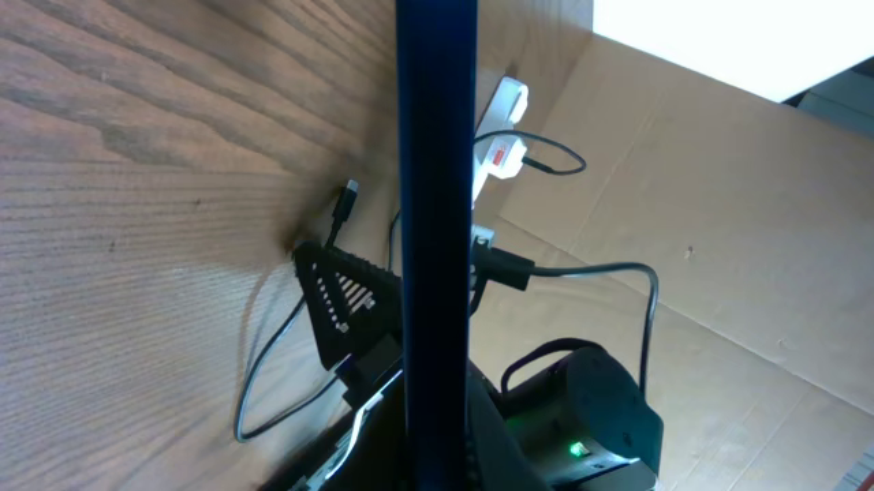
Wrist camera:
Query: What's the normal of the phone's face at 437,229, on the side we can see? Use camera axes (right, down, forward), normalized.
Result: (0.04, 0.26, -0.96)
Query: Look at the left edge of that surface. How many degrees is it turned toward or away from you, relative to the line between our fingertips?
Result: 3 degrees toward me
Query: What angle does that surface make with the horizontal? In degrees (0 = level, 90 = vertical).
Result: 68 degrees
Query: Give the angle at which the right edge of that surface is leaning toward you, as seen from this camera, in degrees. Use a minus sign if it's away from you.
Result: -2
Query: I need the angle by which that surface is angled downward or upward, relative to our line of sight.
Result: 13 degrees downward
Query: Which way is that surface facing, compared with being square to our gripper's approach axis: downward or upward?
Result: upward
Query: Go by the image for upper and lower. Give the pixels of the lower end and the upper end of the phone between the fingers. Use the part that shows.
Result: 435,490 and 437,0
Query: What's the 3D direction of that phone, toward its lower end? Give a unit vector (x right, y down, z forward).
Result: (0.00, 0.96, 0.27)
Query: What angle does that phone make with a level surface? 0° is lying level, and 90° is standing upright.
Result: 24 degrees
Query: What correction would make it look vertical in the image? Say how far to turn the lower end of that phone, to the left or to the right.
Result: 0 degrees
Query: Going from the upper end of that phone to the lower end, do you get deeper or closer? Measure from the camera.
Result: deeper
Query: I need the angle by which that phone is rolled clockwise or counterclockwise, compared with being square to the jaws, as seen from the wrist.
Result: 0 degrees
